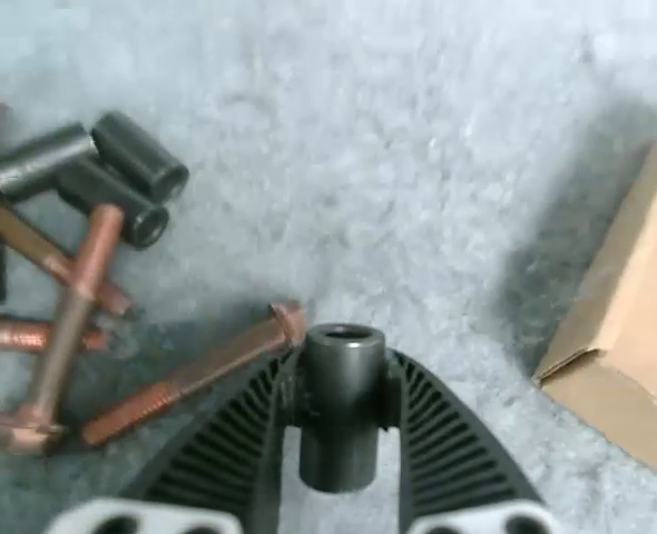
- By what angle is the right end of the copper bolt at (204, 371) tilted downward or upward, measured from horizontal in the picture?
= upward by 29°
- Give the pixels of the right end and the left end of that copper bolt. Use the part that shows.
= (306, 314) and (82, 439)
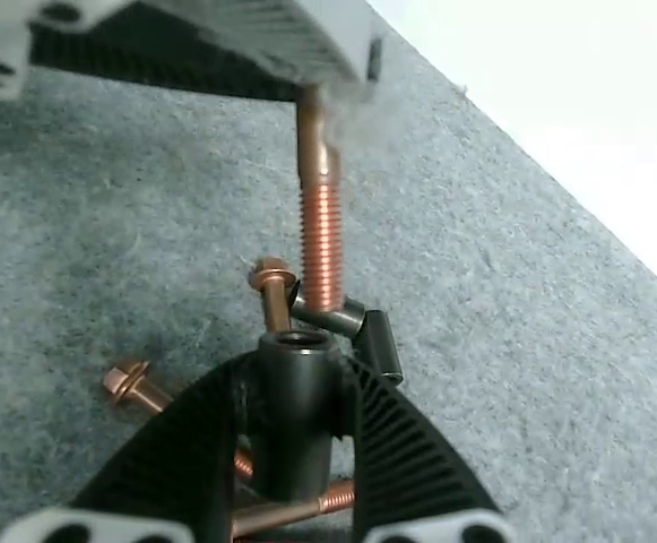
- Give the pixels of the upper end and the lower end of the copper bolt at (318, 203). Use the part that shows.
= (309, 87) and (327, 311)
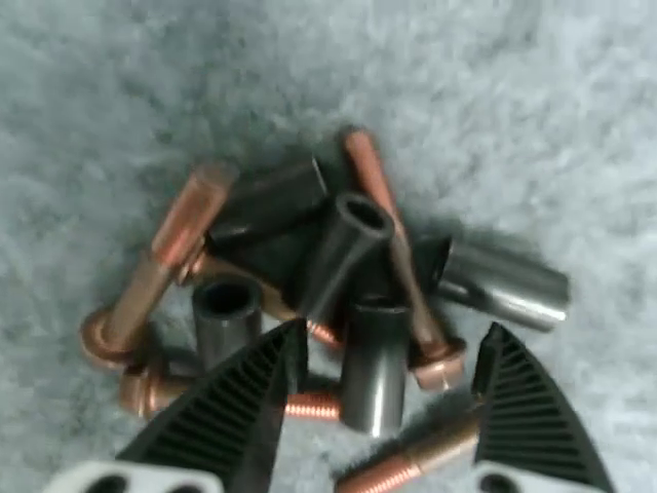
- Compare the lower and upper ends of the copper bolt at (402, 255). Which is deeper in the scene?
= the lower end
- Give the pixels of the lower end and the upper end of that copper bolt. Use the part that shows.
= (449, 387) and (358, 128)
